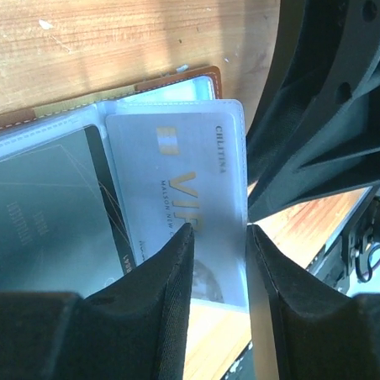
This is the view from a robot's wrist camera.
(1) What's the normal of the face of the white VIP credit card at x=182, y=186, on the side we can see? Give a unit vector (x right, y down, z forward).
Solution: [-0.44, 0.41, -0.80]
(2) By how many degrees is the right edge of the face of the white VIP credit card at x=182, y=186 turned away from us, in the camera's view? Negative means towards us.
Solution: -30
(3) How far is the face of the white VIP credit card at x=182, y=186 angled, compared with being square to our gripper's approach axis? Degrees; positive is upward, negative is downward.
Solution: 25
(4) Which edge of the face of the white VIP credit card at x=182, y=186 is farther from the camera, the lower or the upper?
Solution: The lower edge
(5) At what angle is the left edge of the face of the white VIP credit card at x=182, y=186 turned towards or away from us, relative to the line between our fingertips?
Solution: 21° away from us
